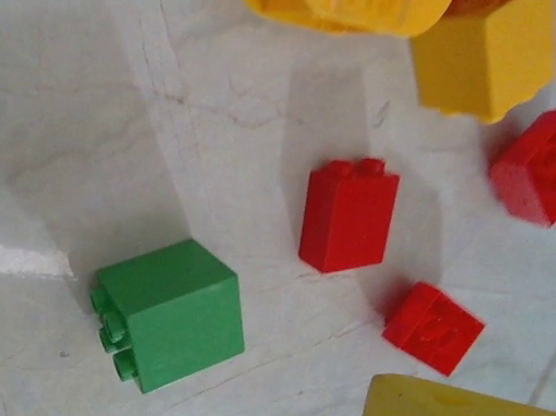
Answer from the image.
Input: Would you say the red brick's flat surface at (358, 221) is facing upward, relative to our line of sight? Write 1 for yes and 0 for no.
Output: 0
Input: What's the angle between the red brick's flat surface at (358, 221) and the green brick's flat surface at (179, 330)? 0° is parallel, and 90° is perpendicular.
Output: 2 degrees
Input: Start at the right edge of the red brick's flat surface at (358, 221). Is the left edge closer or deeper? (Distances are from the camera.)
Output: closer
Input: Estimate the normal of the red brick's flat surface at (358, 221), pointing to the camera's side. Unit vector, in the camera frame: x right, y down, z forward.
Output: x=0.57, y=0.33, z=-0.76
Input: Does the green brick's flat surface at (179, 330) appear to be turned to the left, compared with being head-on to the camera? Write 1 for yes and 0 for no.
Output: 0
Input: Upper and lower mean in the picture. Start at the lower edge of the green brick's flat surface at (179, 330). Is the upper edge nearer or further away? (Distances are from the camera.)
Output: nearer
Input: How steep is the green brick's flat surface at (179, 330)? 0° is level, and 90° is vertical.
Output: 1 degree
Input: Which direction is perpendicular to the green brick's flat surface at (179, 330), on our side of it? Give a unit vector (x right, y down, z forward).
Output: x=0.59, y=0.30, z=-0.75
